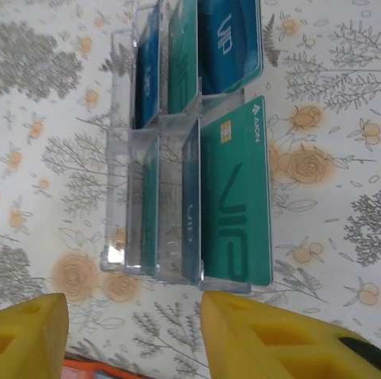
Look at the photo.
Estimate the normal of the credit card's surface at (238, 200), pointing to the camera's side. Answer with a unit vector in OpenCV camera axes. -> x=-0.83, y=-0.10, z=-0.54
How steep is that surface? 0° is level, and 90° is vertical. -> 53°
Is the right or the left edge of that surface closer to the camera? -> The right edge
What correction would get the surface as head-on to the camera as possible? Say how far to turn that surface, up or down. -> Turn it 7° down
